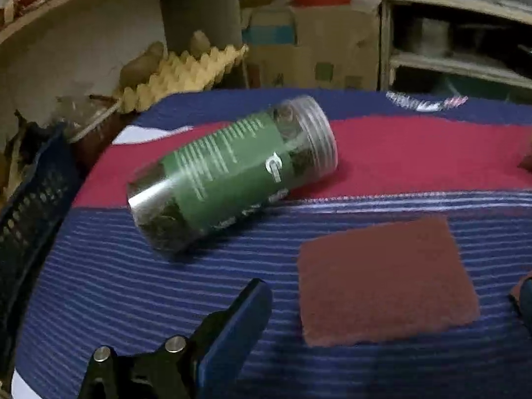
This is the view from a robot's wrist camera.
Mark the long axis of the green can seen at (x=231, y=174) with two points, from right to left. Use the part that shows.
(x=330, y=127) and (x=137, y=227)
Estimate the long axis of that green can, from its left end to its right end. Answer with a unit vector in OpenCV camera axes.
x=0.87, y=-0.46, z=0.16
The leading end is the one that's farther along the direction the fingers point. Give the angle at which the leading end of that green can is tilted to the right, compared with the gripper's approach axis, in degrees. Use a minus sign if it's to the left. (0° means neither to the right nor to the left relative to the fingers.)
51
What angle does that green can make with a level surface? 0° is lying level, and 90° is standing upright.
1°
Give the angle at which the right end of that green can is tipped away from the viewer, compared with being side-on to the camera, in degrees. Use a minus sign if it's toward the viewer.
6
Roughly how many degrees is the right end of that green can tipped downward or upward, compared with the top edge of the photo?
up by 27°
